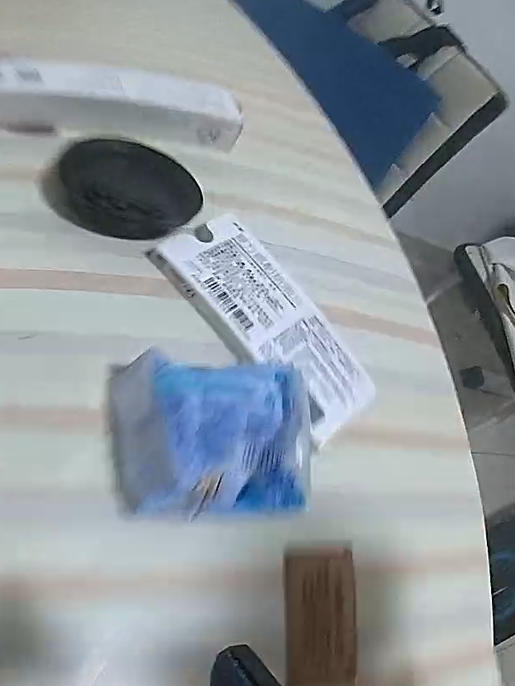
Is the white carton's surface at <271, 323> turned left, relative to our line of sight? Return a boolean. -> False
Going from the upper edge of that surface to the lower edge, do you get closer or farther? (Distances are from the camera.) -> Closer.
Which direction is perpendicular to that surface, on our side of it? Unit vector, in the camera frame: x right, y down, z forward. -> [0.49, -0.50, -0.71]
